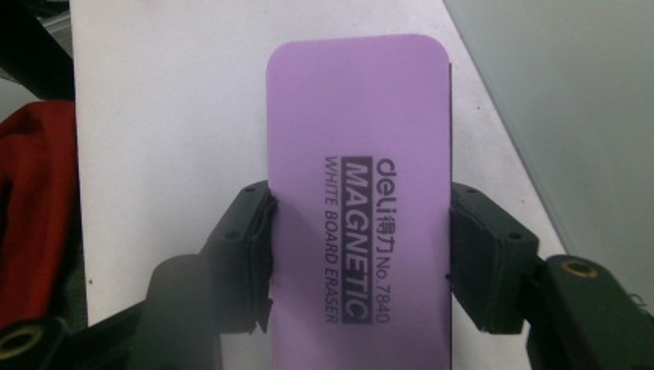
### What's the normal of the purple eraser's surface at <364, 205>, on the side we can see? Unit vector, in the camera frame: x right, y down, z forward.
(-0.10, 0.03, -0.99)

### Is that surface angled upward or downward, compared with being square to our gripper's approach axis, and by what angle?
16° upward

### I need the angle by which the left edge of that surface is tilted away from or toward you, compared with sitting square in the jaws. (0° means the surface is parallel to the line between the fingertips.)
6° away from me

